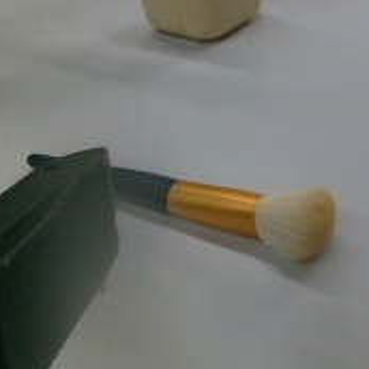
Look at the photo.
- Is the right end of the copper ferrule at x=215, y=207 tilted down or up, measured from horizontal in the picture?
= Down
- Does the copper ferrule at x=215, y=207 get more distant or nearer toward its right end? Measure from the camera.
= Nearer
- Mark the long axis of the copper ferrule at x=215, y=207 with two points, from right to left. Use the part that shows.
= x=261, y=218 and x=167, y=196
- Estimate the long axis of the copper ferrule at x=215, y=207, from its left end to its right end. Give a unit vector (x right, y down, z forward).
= [0.82, 0.19, -0.54]
